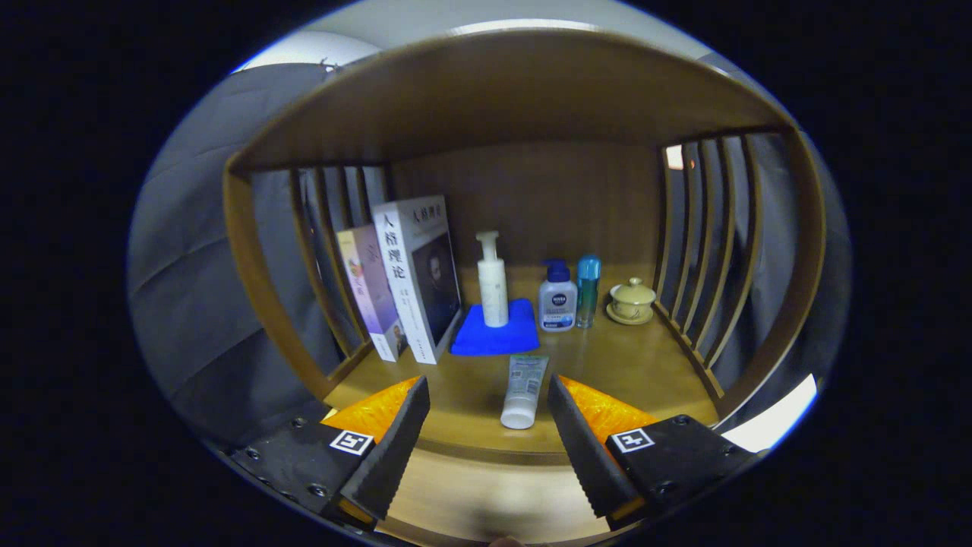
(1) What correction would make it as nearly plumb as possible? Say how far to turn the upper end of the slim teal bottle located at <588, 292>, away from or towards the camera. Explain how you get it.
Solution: Ends: upper <589, 255>; lower <584, 328>
Axis, lower to upper (right, down, forward): (-0.14, -0.91, -0.39)
Up: (-0.12, -0.92, -0.37)
Result: Turn it 1 deg away from the camera
